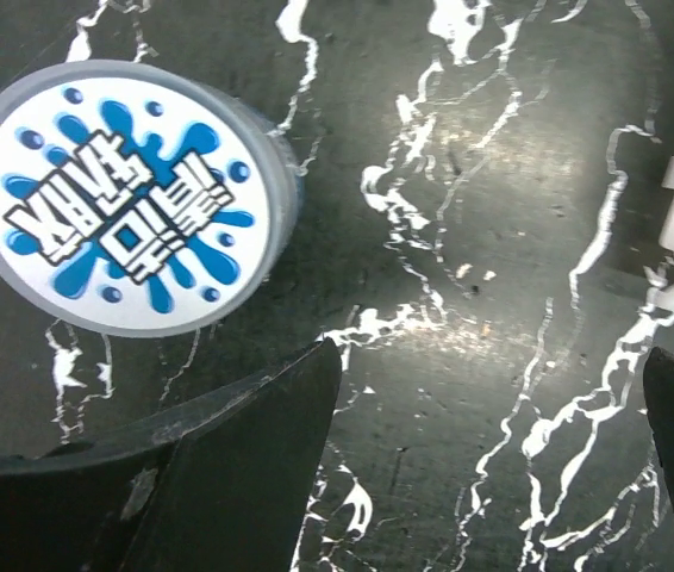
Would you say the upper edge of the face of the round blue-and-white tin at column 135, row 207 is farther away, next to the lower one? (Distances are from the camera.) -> no
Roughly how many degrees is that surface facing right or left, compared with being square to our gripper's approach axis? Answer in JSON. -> {"direction": "right", "degrees": 18}
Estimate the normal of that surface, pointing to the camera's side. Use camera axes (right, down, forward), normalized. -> x=-0.02, y=0.26, z=-0.97
